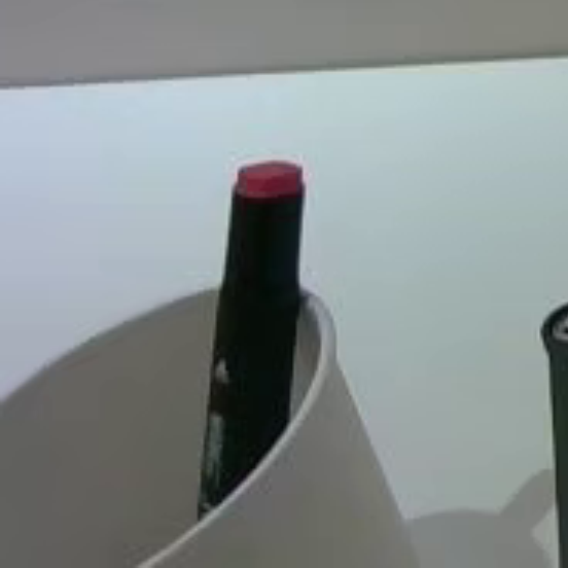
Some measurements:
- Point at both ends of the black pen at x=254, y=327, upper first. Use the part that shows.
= x=274, y=162 and x=231, y=510
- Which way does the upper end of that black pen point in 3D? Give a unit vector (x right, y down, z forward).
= x=0.03, y=-0.91, z=-0.41
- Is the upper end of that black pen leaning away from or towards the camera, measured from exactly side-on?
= towards
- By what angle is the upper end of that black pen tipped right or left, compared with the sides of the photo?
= right by 7°
